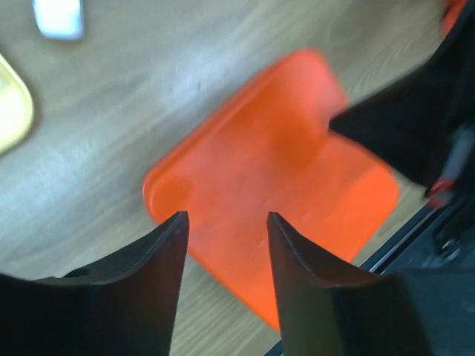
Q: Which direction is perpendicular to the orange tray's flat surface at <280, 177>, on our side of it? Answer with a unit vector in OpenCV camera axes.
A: (0.33, 0.09, -0.94)
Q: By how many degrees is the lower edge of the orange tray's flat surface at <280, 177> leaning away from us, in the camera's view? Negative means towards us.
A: 6
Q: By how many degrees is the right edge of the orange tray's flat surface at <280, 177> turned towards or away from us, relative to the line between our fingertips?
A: away by 20 degrees
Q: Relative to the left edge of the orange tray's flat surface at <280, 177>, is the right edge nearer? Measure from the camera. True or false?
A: false
